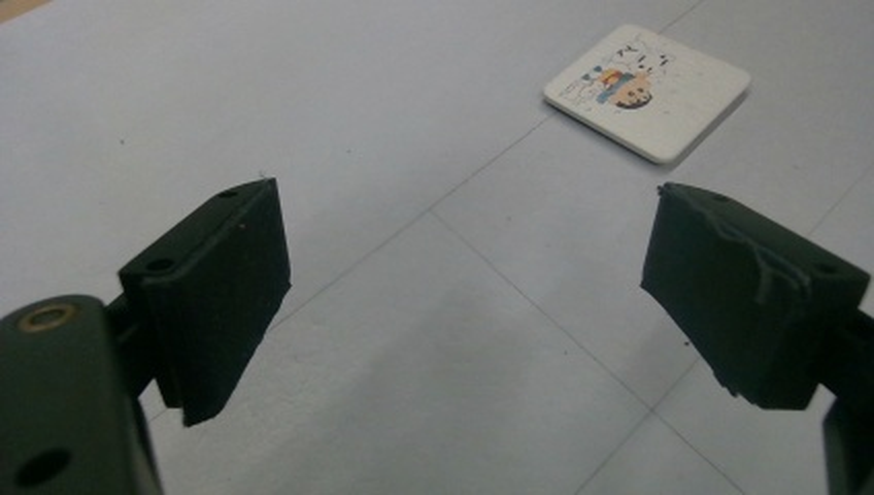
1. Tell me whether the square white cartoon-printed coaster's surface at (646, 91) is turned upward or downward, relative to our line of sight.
upward
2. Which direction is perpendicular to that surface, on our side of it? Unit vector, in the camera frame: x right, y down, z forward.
[-0.13, -0.46, -0.88]
